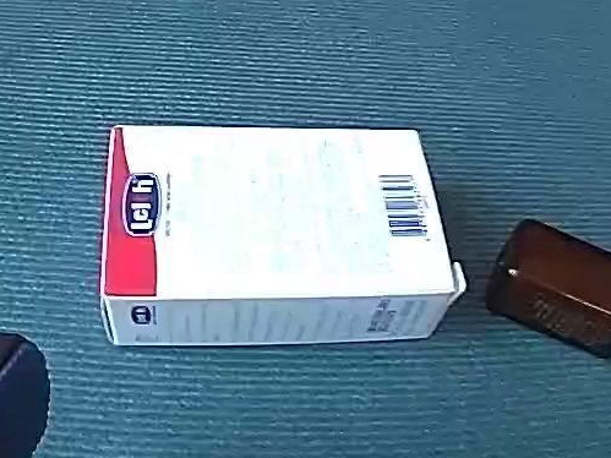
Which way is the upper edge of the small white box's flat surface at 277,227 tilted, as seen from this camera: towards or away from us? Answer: Away.
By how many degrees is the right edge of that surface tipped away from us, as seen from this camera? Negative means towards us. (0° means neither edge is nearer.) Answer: 6
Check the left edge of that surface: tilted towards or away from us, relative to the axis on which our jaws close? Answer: Towards.
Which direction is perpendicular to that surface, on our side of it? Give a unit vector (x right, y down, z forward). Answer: x=0.12, y=-0.54, z=-0.83
